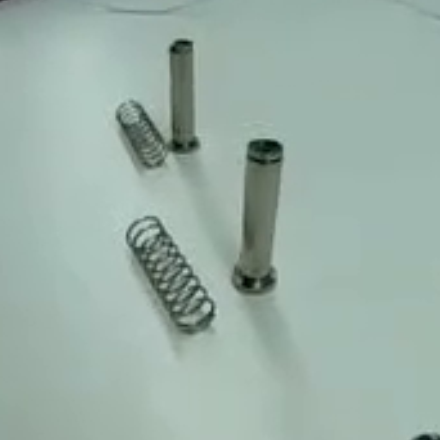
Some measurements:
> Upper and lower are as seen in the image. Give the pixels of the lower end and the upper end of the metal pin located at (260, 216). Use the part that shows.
(253, 293) and (265, 139)
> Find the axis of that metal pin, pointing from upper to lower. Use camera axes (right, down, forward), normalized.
[-0.02, 0.78, 0.62]
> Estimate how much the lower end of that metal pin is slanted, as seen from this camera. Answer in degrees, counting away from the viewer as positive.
39
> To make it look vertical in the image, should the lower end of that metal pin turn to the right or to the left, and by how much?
turn it 5 deg to the right
